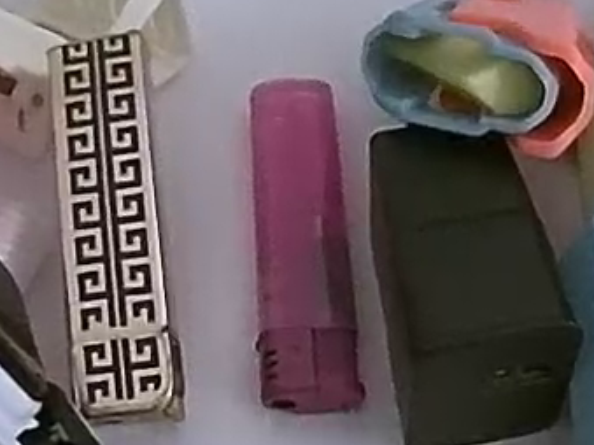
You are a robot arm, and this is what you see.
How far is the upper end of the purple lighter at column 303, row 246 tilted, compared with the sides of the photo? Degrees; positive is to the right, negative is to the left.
-5
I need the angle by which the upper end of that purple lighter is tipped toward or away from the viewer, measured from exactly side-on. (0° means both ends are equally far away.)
away by 32 deg
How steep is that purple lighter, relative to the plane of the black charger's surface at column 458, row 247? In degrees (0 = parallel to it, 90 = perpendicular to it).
4 deg
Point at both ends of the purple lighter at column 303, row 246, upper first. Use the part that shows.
column 289, row 78 and column 316, row 414
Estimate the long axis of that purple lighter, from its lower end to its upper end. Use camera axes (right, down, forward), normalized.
[-0.06, -0.84, 0.54]
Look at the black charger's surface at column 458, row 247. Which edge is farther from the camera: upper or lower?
upper
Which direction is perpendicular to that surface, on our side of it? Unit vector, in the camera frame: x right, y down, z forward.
[-0.08, -0.59, -0.80]
